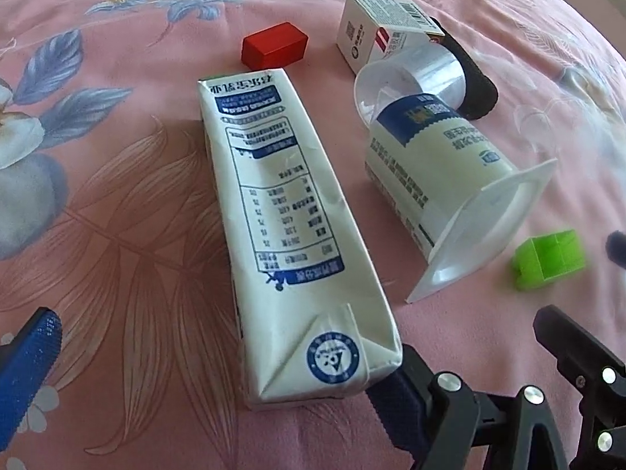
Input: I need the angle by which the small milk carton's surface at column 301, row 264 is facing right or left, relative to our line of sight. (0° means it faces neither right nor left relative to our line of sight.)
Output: right by 8 deg
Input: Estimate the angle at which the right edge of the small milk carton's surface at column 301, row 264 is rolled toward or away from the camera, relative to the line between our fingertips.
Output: toward the camera by 8 deg
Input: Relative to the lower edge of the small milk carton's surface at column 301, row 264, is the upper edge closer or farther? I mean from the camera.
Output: farther
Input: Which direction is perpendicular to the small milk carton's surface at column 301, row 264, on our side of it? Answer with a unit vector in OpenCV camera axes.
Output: (0.14, -0.52, -0.84)
